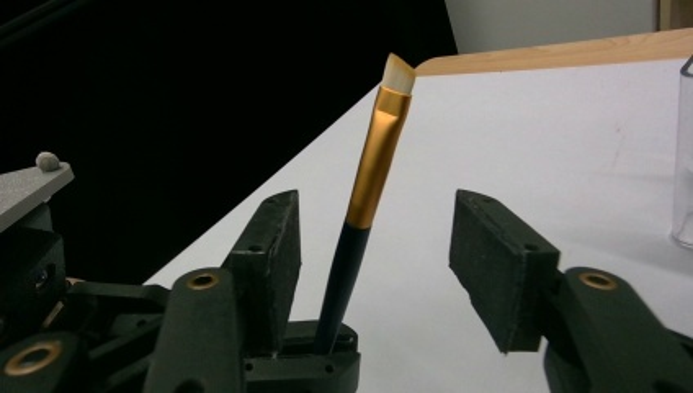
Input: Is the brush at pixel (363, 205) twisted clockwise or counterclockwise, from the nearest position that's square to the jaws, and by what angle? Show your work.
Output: Ends: lower (320, 354); upper (404, 57)
Axis, upper to lower (right, down, forward): [-0.22, 0.85, 0.48]
Fingers: [-0.01, -0.30, 0.96]
Result: Clockwise by 12 degrees
